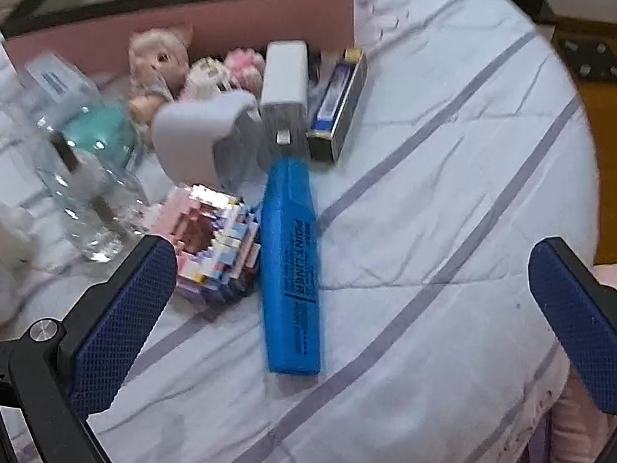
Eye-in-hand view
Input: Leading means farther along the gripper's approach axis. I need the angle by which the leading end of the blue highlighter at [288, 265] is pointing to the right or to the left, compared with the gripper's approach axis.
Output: 6° to the left
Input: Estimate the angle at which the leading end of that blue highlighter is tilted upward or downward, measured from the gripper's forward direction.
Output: 31° upward
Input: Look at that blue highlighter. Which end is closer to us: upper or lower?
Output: the lower end
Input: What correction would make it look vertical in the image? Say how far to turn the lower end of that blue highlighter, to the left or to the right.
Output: turn it 1° to the left
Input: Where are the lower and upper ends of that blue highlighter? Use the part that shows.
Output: [292, 375] and [288, 155]
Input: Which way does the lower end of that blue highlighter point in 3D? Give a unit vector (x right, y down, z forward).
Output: (0.03, 0.87, -0.49)
